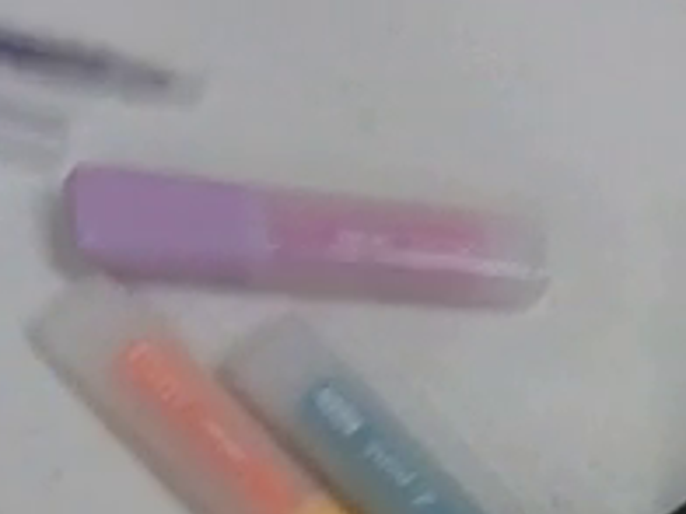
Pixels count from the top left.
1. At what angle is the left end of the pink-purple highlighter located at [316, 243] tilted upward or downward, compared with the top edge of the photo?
upward by 6 deg
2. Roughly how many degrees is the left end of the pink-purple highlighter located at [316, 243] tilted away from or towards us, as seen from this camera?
towards us by 8 deg
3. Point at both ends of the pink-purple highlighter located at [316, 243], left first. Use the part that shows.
[65, 218] and [545, 265]
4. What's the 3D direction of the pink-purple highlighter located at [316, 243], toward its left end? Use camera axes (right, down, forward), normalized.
x=-0.99, y=-0.05, z=-0.15
